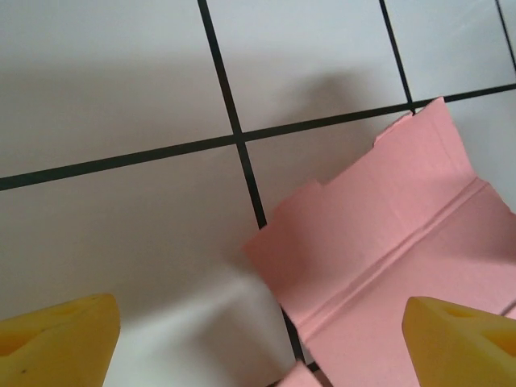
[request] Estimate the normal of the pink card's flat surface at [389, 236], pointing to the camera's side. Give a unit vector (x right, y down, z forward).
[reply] (0.17, 0.05, -0.98)
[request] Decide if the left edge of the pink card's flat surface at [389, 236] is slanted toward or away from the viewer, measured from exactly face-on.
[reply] Toward
